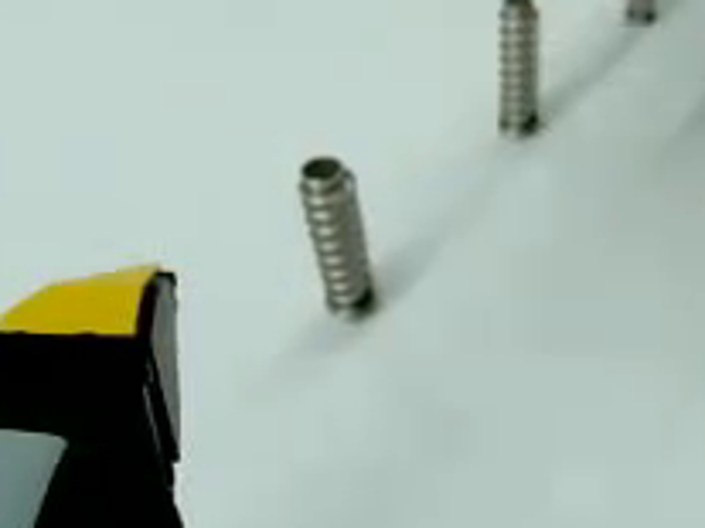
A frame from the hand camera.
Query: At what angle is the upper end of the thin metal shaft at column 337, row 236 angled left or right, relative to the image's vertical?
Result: Left by 12 deg.
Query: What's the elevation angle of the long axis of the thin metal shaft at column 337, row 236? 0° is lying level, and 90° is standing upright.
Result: 88 deg.
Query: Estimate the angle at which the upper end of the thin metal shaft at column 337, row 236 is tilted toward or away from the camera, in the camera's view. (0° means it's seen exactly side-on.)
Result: Toward by 45 deg.
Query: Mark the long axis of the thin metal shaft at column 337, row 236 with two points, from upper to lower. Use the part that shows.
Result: column 321, row 157 and column 355, row 315
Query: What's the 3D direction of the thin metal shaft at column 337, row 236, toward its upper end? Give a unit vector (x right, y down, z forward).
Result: x=-0.13, y=-0.67, z=-0.73
